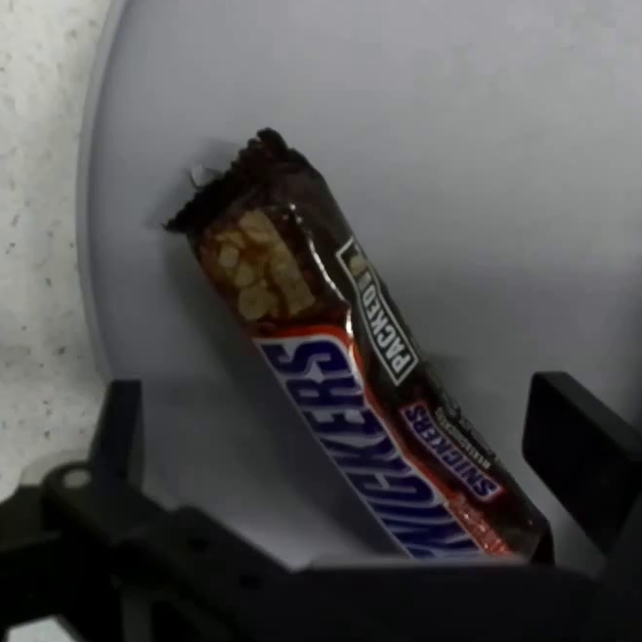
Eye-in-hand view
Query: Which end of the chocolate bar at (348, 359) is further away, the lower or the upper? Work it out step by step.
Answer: Ends: lower (495, 576); upper (215, 164)
Axis, upper to lower (right, down, forward): x=0.54, y=0.81, z=0.24
Result: Lower.
